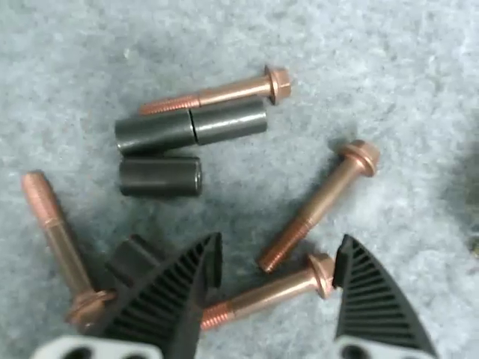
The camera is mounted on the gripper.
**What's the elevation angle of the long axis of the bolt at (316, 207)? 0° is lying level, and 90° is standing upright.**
6°.

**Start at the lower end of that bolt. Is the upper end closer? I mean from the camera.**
No.

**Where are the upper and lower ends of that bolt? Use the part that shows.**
(371, 144) and (262, 269)

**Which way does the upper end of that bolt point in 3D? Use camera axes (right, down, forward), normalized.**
(0.68, -0.72, 0.14)

